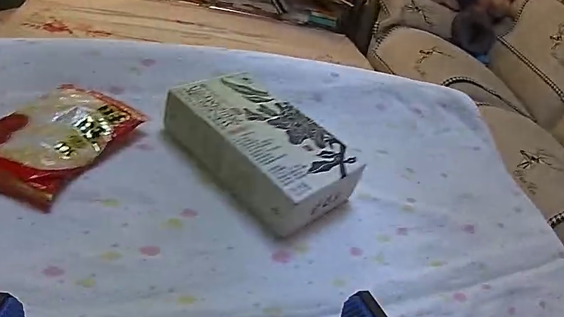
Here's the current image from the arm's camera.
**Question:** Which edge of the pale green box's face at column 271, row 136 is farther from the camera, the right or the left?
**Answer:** Right

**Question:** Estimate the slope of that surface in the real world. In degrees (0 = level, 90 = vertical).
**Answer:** 1 degree

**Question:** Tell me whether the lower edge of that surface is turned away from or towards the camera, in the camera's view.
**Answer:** Towards

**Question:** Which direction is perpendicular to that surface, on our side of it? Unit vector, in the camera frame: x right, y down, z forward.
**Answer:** [0.29, -0.76, -0.58]

